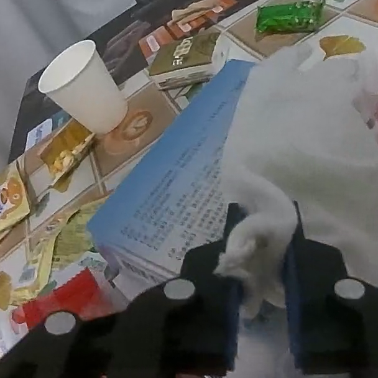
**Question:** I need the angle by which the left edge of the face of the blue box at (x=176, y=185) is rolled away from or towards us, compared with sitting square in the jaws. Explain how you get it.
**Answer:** Normal (right, down, forward): [-0.29, -0.63, -0.72]
Line between the fingertips: [0.99, 0.02, -0.16]
Result: 10 degrees away

